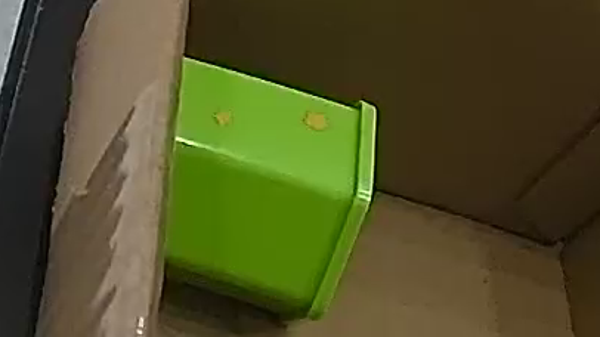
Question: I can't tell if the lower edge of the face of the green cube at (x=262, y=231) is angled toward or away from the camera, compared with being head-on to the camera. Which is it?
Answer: Away

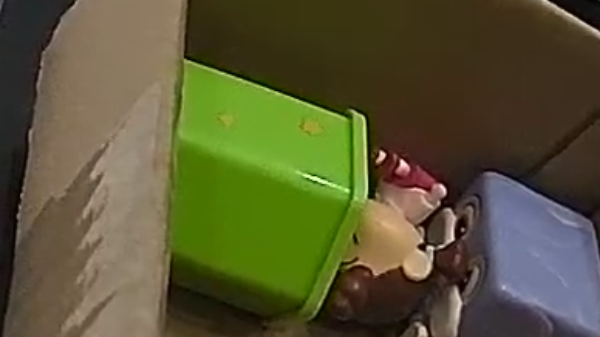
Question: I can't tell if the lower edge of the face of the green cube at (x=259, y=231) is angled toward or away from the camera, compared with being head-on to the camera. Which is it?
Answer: Away

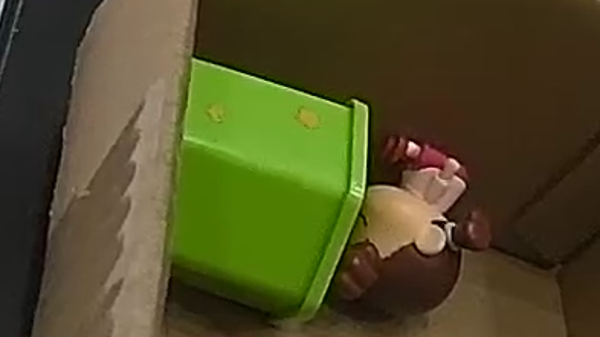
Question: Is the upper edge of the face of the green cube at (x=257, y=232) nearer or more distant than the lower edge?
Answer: Nearer

